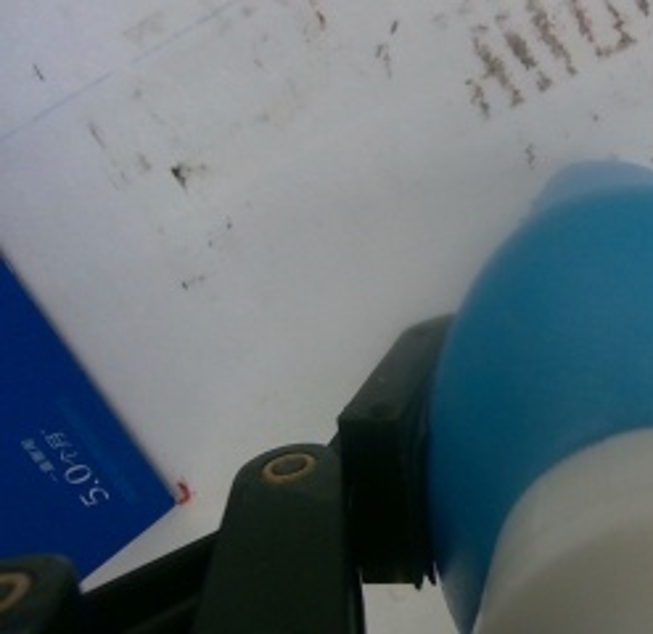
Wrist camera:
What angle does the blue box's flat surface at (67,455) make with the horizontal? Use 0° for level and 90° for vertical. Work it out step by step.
Normal (right, down, forward): [0.79, -0.41, -0.46]
Up: [-0.37, 0.24, -0.90]
Result: 89°
